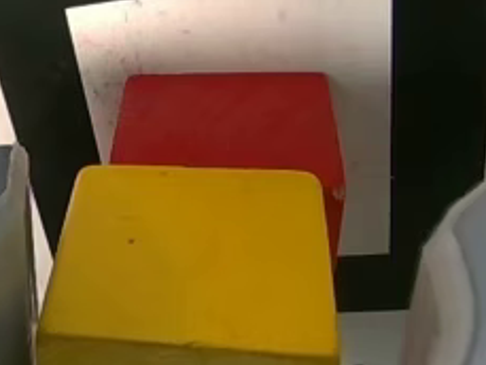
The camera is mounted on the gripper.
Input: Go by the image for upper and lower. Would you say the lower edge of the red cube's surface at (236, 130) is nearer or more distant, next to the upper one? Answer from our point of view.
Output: Nearer.
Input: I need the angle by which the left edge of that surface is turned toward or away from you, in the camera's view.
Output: 0°.
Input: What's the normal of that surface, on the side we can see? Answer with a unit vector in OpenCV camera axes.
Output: [0.02, -0.82, -0.58]
